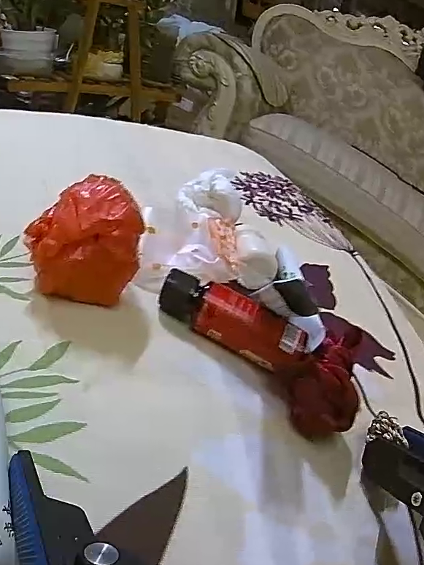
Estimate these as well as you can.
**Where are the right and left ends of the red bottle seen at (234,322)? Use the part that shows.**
(304,360) and (162,287)

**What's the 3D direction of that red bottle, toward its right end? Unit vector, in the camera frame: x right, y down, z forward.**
x=0.91, y=0.39, z=-0.14

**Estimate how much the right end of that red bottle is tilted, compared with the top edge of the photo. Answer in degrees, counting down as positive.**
27

